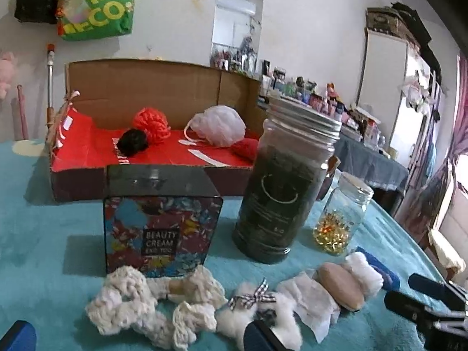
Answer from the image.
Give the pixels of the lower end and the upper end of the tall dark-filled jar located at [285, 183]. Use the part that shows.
[250, 258] and [311, 106]

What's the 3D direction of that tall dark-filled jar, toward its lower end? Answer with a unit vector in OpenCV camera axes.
[-0.30, 0.89, 0.34]

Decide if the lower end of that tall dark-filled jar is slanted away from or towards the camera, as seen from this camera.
away from the camera

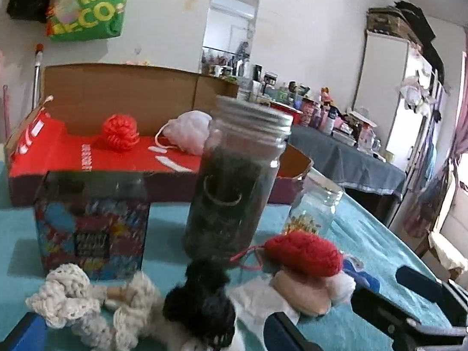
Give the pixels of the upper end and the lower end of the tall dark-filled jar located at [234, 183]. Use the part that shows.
[253, 102] and [210, 264]

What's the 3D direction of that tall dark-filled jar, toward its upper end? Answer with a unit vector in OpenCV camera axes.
[0.25, -0.92, -0.30]

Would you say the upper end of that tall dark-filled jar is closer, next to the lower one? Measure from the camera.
yes

